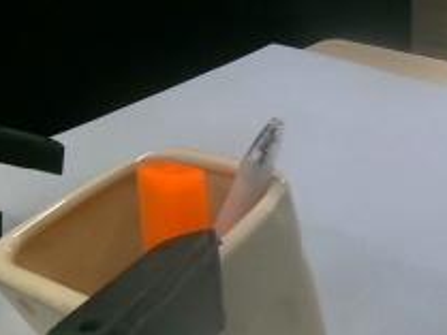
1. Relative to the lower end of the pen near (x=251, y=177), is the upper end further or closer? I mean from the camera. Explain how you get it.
Ends: upper (x=281, y=119); lower (x=221, y=236)
Axis, lower to upper (right, down, forward): x=0.39, y=-0.83, z=-0.41
Result: closer
